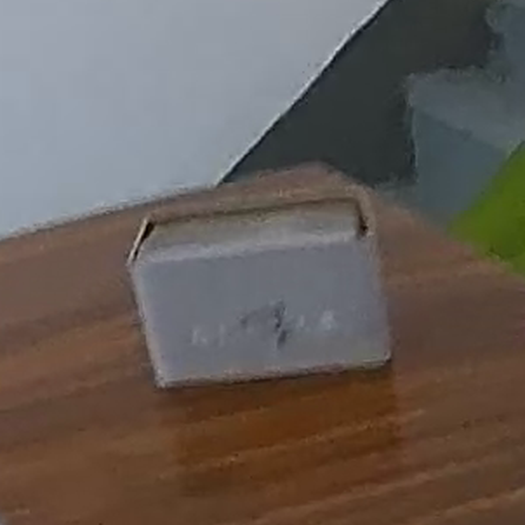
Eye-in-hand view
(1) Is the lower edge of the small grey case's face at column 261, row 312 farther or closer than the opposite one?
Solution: Farther
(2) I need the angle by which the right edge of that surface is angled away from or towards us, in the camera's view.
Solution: Towards us by 3°
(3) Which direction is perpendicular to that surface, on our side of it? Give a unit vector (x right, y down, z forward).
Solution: x=-0.04, y=0.26, z=-0.96
